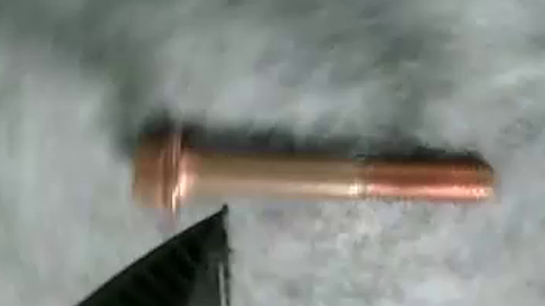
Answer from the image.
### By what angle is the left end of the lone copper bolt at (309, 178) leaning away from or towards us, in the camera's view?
3° towards us

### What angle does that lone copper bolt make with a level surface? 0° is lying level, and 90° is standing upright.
1°

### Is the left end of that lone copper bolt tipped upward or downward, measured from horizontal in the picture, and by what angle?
2° upward

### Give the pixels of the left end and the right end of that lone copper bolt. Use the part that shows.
(134, 170) and (493, 186)

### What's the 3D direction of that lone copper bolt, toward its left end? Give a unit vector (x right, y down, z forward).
[-1.00, -0.04, 0.01]

